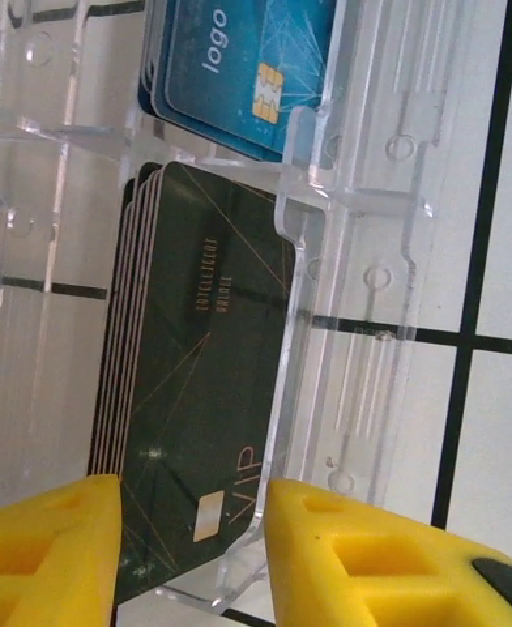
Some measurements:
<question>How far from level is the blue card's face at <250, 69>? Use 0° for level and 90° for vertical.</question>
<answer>62°</answer>
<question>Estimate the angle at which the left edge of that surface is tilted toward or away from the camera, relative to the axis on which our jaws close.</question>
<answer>38° toward the camera</answer>
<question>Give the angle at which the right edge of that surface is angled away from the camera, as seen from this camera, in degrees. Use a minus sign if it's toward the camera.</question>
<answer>45</answer>
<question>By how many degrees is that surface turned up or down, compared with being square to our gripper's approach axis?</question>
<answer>14° up</answer>
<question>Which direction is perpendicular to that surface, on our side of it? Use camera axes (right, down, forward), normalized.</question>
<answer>x=0.71, y=0.16, z=-0.68</answer>
